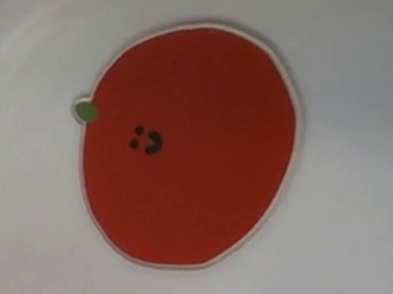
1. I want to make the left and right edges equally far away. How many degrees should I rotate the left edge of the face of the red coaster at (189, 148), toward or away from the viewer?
Turn it toward the viewer by 3°
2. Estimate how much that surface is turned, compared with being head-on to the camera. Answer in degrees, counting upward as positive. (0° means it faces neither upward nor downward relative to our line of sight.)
8
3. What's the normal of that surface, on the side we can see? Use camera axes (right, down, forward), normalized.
(-0.04, -0.14, -0.99)
